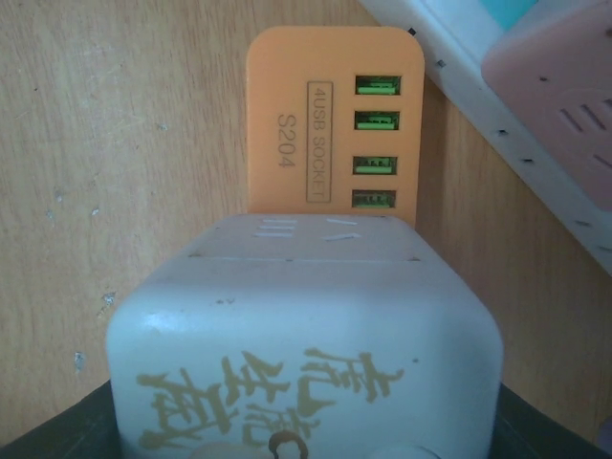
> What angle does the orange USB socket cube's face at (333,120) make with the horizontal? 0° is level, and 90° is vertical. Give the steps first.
Normal (right, down, forward): [0.01, 0.21, -0.98]
Up: [0.00, 0.20, -0.98]
Result: 1 degree
